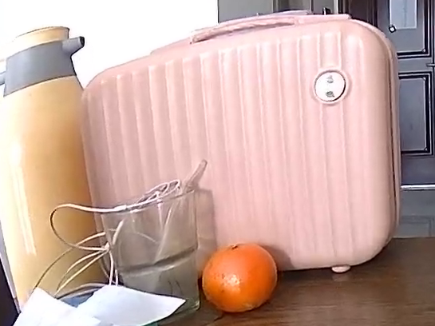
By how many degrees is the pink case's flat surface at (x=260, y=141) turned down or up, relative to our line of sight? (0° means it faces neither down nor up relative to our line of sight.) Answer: Down by 7 degrees
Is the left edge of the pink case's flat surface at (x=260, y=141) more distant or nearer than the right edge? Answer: More distant
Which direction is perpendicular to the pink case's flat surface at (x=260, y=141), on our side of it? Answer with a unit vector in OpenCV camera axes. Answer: (-0.33, 0.16, -0.93)
